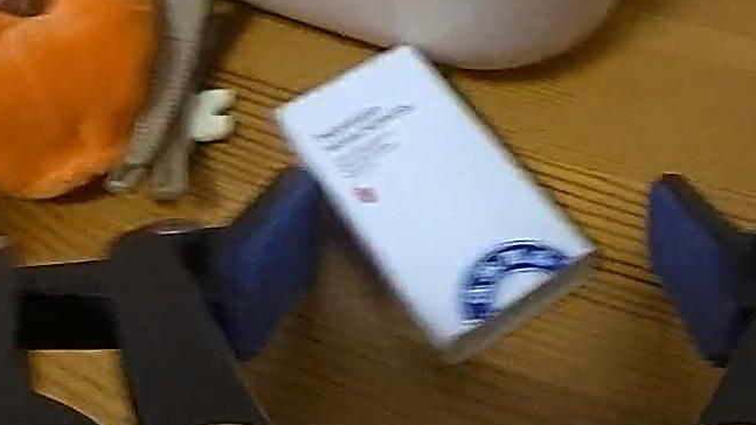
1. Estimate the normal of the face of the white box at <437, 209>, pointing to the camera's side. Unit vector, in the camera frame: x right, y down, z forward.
(-0.08, -0.51, -0.86)
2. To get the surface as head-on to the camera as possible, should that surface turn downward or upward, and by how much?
turn it 31° down
